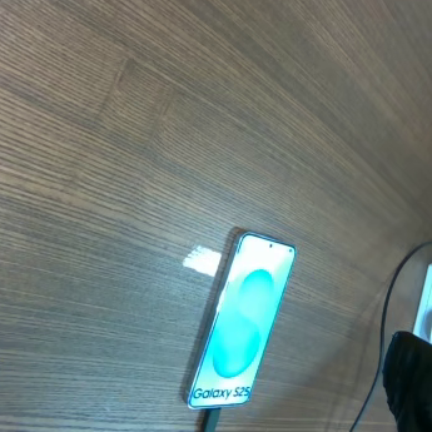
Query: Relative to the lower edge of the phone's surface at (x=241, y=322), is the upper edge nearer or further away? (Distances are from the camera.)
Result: Nearer
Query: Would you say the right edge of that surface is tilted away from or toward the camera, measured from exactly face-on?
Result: Away from the camera
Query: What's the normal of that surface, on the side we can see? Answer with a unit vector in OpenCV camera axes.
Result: (0.60, 0.19, -0.77)
